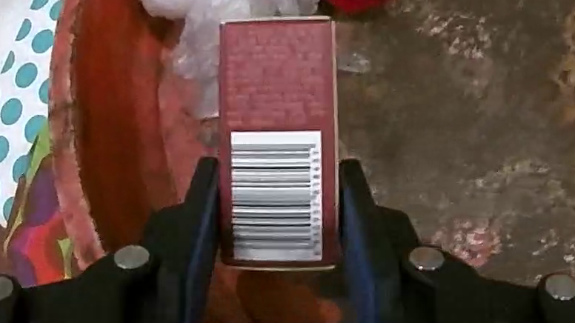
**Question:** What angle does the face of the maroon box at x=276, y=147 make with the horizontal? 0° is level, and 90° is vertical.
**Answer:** 20 deg

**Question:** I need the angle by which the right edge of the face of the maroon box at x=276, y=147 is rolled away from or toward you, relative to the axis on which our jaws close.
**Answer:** 4 deg toward

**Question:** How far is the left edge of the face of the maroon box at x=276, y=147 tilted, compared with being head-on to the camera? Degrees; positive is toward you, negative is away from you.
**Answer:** -3

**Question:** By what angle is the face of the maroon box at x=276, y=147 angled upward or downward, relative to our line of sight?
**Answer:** 1 deg down

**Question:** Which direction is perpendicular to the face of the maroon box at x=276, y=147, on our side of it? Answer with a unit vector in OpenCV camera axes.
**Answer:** [-0.03, 0.05, -1.00]

